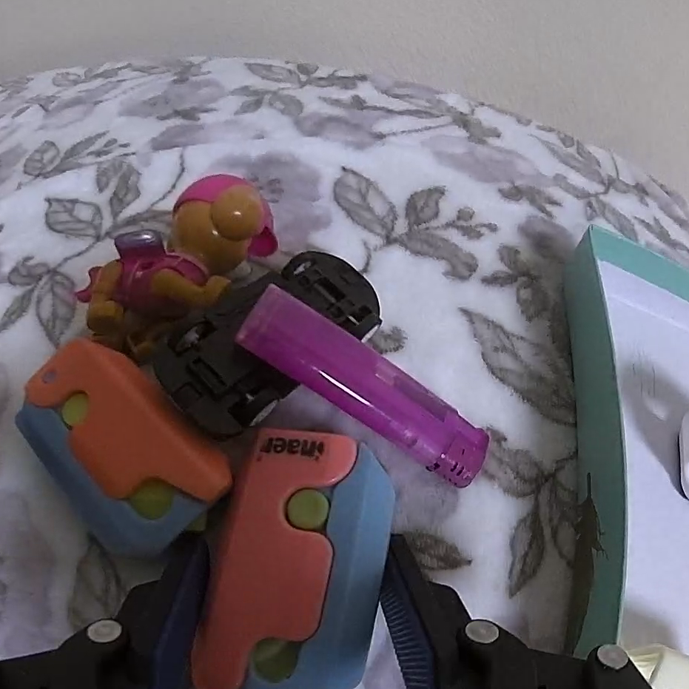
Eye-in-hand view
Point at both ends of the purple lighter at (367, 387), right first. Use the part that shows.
(482, 466) and (249, 312)
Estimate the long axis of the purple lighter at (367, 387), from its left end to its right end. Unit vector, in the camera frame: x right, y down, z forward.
[0.82, 0.54, 0.17]
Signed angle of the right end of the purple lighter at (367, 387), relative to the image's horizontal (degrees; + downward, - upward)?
34
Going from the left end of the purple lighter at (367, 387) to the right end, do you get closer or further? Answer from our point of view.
Further.
